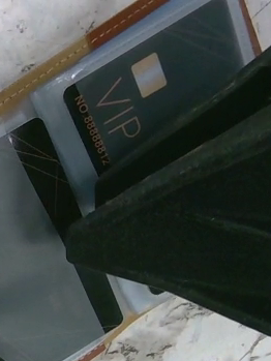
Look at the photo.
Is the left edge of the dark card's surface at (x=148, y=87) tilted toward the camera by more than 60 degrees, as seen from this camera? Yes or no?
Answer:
no
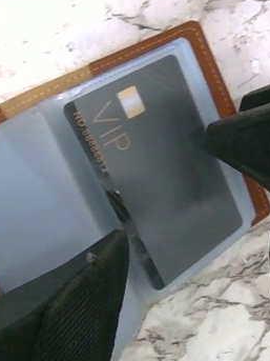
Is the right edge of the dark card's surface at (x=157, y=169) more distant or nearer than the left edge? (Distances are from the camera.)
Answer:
more distant
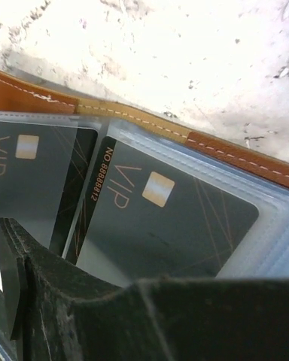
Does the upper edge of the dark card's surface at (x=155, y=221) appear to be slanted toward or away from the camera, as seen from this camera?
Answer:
toward the camera
